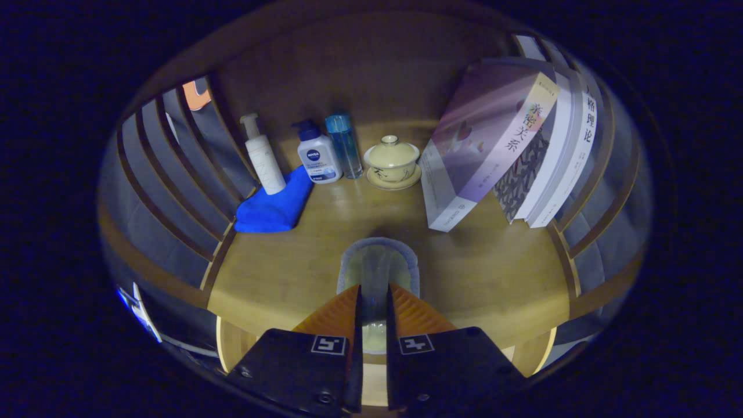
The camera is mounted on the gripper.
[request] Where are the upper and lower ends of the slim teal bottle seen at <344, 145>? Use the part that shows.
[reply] <334, 113> and <355, 178>
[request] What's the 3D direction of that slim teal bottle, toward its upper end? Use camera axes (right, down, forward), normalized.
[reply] [-0.16, -0.62, -0.77]
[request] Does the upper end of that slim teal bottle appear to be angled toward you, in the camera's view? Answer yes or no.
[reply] yes
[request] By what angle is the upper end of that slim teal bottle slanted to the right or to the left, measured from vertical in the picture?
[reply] to the left by 18°
